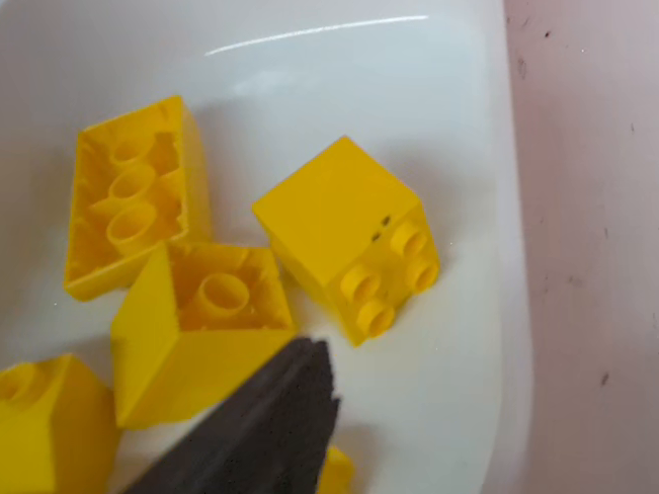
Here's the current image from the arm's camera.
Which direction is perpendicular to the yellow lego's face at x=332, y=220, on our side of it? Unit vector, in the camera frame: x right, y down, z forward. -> x=-0.26, y=-0.58, z=-0.78
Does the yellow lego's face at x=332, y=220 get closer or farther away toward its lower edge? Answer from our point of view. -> closer
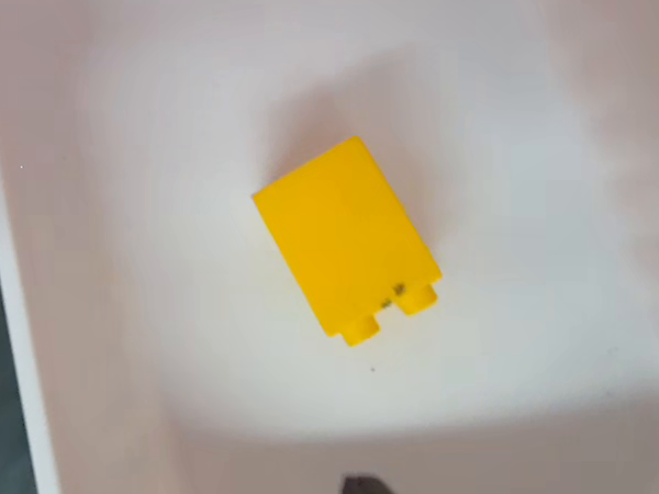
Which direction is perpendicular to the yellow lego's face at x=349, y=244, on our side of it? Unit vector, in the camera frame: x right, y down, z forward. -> x=-0.02, y=0.04, z=-1.00
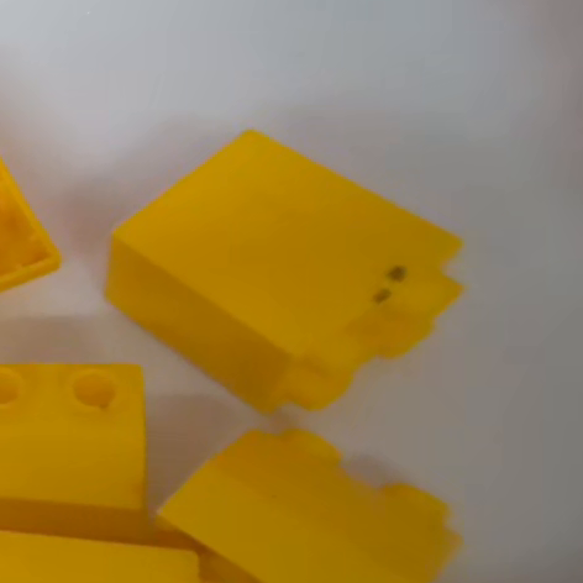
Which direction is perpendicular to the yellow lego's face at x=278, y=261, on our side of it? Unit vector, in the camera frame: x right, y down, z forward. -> x=0.17, y=-0.41, z=-0.90
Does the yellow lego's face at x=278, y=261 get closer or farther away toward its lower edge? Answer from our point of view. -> closer
